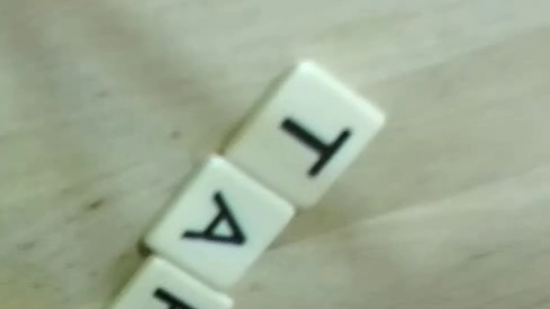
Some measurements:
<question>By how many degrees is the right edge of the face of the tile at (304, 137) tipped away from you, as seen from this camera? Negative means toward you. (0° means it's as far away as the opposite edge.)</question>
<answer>25</answer>
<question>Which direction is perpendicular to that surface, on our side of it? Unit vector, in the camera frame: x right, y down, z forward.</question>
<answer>x=0.40, y=0.17, z=-0.90</answer>
